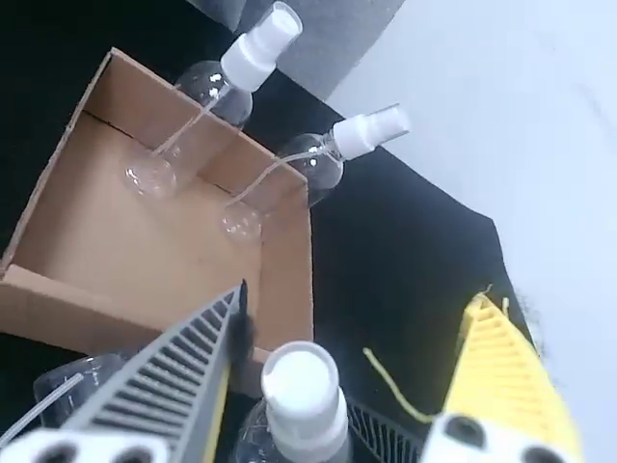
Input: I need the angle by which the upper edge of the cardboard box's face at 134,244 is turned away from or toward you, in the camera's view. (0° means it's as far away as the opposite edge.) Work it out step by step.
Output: Normal (right, down, forward): x=0.67, y=-0.48, z=-0.57
Result: 30° away
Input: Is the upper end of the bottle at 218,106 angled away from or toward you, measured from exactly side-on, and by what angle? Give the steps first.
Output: Ends: upper 289,6; lower 151,200
Axis, lower to upper (right, down, forward): x=0.58, y=-0.40, z=-0.71
Result: 46° toward
